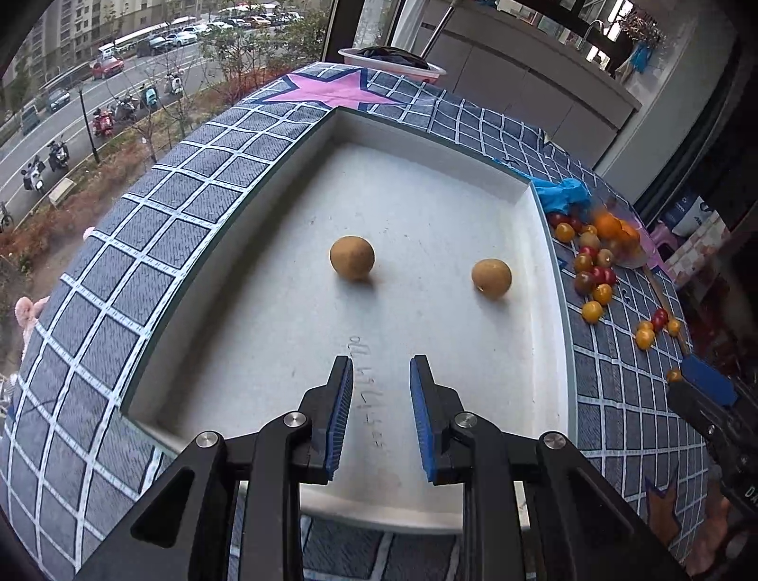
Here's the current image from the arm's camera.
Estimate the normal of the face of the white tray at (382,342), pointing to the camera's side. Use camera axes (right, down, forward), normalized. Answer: (0.24, -0.53, -0.81)
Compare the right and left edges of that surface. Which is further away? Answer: Right.
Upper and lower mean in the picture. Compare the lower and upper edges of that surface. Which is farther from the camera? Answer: Upper.
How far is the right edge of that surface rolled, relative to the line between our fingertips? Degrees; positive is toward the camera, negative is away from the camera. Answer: -13
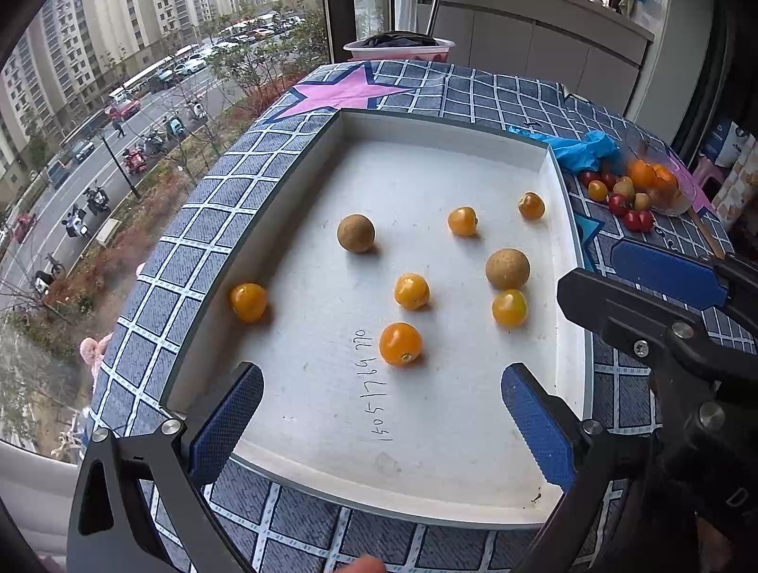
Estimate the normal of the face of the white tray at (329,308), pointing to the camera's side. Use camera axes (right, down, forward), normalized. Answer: (-0.03, -0.51, -0.86)
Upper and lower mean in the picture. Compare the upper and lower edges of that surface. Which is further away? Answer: Upper.
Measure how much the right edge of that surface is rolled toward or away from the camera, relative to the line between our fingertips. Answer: 2° toward.
